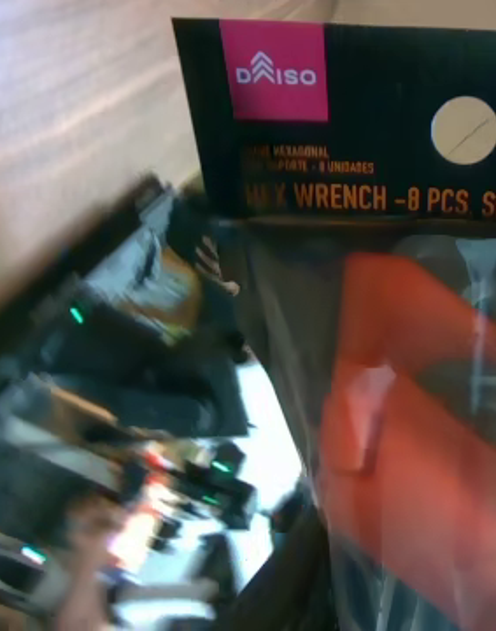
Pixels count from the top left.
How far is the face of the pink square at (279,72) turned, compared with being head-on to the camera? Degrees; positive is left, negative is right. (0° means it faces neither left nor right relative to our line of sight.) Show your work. Normal (right, down, forward): x=-0.23, y=0.46, z=-0.86
Result: 11
